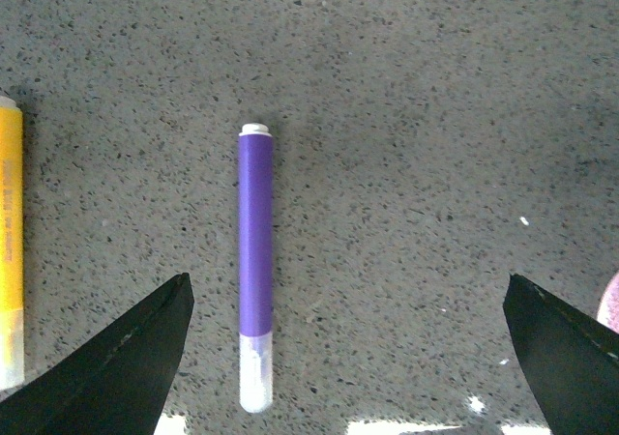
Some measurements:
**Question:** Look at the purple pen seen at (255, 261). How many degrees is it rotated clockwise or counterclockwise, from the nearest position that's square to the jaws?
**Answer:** CCW by 2°

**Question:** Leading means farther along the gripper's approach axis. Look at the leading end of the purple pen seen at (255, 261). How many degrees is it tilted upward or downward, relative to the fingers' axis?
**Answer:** up by 60°

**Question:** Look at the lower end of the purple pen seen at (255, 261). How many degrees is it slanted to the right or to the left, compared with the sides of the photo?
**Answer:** 0°

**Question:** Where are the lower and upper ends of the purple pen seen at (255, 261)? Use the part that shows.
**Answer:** (255, 412) and (255, 124)

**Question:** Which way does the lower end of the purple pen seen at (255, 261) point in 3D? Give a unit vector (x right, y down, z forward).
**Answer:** (0.00, 1.00, 0.02)

